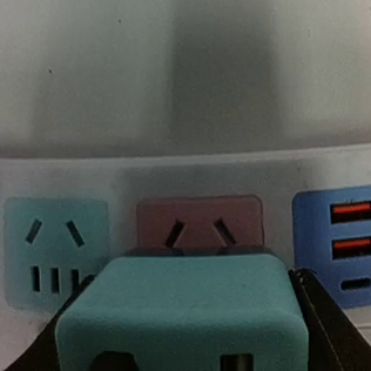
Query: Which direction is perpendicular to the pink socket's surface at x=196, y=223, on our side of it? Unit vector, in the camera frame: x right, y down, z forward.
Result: (-0.10, -0.05, -0.99)
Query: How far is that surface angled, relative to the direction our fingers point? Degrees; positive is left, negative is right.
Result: 5
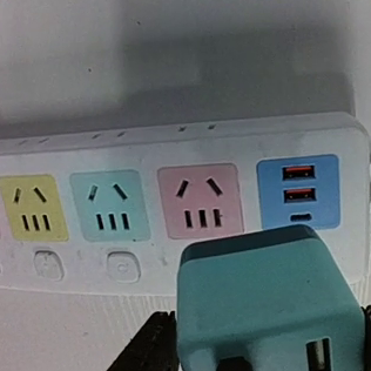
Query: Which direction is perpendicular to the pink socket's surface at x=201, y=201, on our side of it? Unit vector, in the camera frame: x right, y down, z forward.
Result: (-0.17, 0.32, -0.93)
